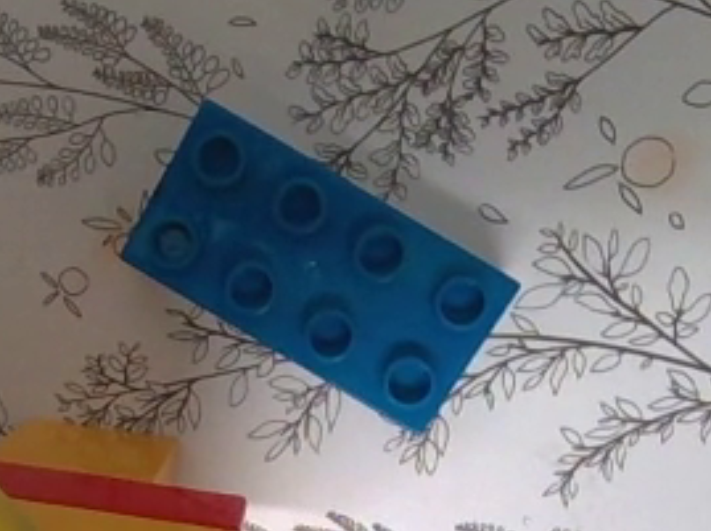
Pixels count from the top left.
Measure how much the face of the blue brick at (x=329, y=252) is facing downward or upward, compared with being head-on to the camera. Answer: downward by 1°
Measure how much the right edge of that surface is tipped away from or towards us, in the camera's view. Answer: away from us by 2°
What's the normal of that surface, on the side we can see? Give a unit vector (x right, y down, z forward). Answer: [0.06, 0.02, -1.00]
